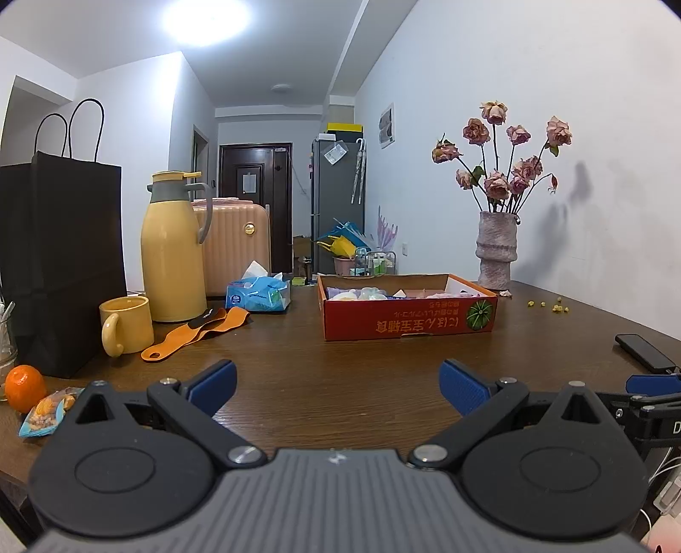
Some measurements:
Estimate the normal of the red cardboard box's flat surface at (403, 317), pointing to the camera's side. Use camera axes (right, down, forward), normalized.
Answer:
(0.10, 0.25, -0.96)
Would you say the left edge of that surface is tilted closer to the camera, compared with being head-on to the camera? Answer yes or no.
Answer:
yes
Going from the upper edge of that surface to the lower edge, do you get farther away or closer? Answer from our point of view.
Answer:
farther away
